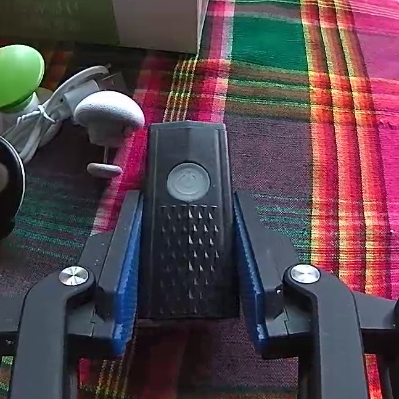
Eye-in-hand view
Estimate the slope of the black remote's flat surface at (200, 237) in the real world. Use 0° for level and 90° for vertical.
1°.
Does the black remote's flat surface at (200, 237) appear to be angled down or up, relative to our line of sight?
Up.
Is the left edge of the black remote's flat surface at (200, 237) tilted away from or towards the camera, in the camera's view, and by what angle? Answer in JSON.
{"direction": "towards", "degrees": 1}
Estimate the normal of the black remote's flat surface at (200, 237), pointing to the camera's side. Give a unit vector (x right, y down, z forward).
[0.02, -0.44, -0.90]
